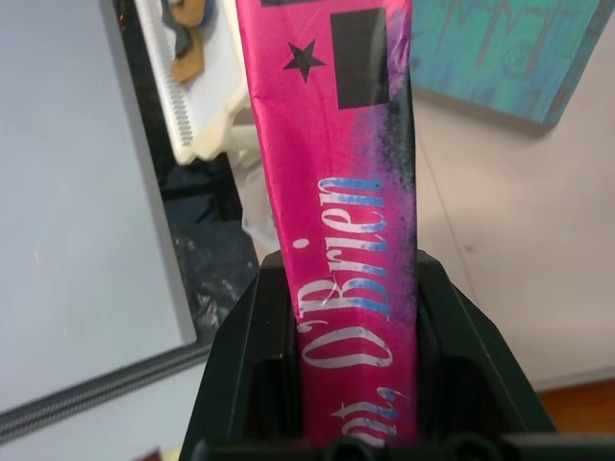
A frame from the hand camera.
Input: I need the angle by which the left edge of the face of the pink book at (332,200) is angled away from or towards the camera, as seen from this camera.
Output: 0 degrees
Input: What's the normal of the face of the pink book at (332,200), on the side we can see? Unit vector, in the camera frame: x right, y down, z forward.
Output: [-0.06, 0.16, -0.99]
